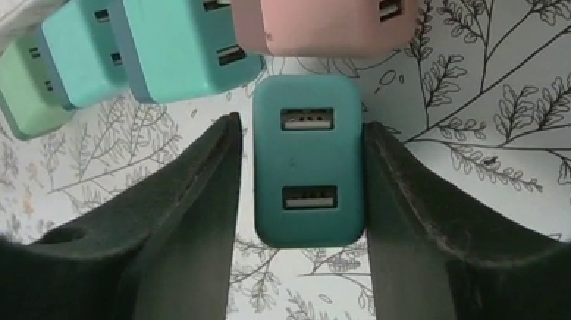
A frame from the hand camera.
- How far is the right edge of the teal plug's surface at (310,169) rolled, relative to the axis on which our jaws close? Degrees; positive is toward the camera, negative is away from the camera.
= -3
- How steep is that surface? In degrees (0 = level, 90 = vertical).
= 48 deg
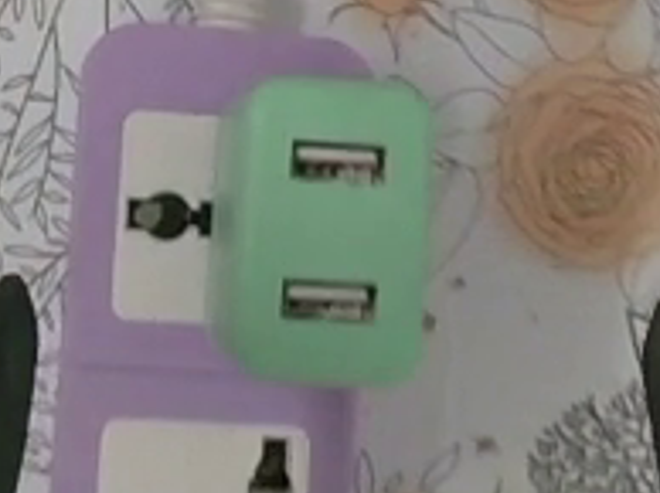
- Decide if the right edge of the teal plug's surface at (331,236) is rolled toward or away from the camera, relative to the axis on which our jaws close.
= Away
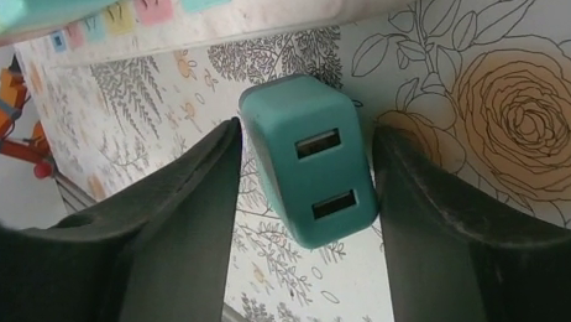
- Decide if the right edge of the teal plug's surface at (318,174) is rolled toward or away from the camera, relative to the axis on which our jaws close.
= Away
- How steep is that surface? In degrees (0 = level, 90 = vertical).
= 60 deg
